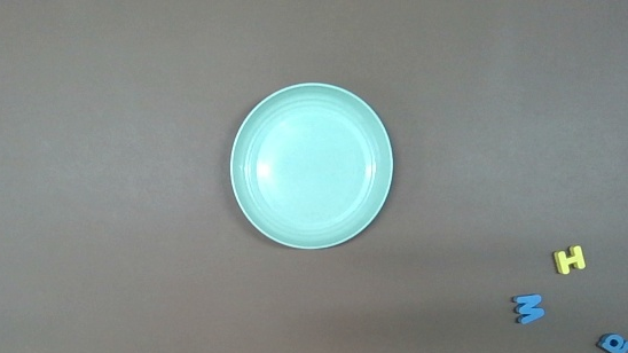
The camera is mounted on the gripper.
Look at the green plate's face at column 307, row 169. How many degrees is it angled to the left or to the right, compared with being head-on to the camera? Right by 3°
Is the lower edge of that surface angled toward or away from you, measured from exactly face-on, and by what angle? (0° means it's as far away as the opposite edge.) Toward by 5°
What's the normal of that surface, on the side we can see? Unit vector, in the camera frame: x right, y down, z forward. (0.07, -0.07, -1.00)
